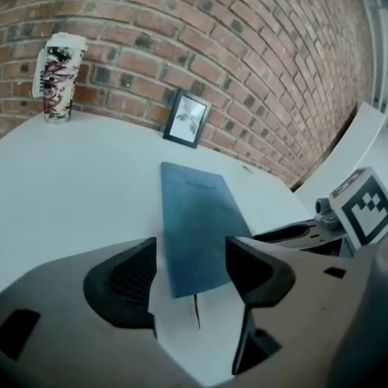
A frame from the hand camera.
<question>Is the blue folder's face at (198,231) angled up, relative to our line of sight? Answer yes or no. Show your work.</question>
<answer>Normal (right, down, forward): x=0.42, y=-0.63, z=-0.66
Result: Yes</answer>
